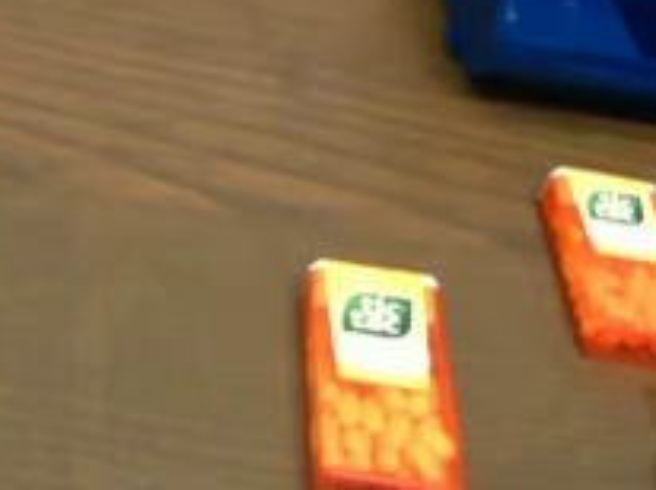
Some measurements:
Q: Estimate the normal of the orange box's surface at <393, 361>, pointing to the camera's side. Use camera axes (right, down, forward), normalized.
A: (0.20, -0.60, -0.78)
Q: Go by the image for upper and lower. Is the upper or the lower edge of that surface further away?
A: The upper edge
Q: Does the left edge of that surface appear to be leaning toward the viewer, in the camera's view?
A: Yes
